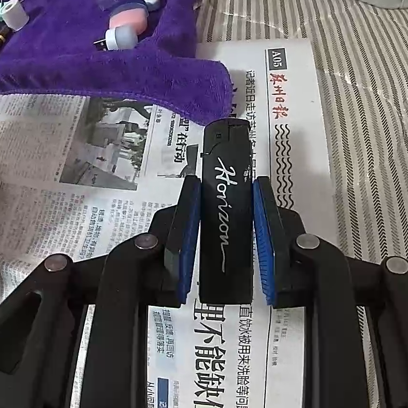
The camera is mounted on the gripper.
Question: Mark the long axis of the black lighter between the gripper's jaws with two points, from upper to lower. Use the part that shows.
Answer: [226, 118] and [227, 305]

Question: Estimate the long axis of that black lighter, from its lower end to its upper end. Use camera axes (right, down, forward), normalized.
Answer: x=0.02, y=-0.99, z=0.11

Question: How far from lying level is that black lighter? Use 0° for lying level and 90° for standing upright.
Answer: 10°.

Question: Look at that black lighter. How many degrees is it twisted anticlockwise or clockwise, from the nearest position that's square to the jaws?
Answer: 0°.

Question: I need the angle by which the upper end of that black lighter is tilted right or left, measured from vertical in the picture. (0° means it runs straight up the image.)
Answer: 0°.

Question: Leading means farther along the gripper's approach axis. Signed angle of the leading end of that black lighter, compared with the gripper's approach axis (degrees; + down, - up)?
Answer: -51

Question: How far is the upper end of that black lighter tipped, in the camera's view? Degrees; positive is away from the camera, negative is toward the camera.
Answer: 5

